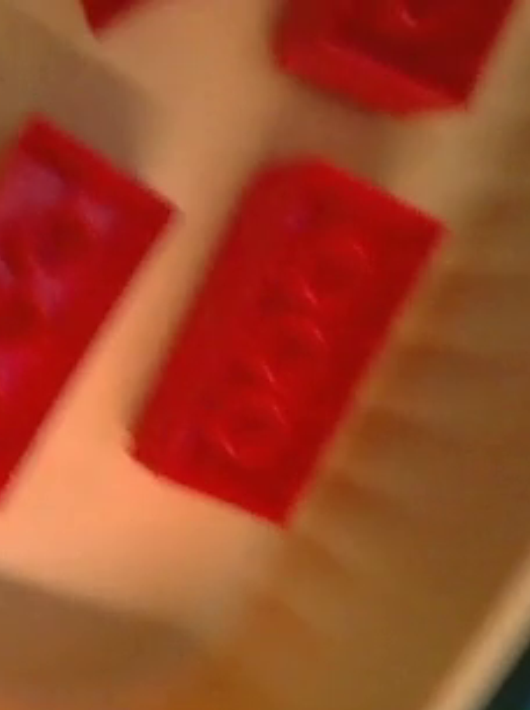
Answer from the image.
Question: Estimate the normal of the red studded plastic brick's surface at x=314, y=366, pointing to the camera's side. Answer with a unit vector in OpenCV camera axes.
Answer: x=0.38, y=0.14, z=-0.92

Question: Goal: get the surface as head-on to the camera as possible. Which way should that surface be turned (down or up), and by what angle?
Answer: Turn it up by 10 degrees

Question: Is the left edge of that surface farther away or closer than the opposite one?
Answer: Closer

